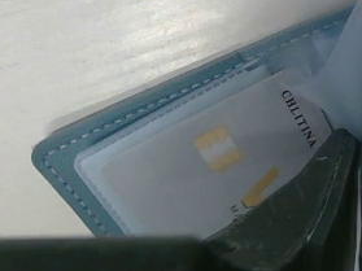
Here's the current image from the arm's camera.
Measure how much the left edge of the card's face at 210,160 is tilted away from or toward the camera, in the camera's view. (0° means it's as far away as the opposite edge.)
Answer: 15 deg away
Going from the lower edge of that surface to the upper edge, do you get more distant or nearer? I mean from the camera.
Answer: nearer
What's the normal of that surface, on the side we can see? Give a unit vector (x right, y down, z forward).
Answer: [-0.27, 0.45, -0.85]
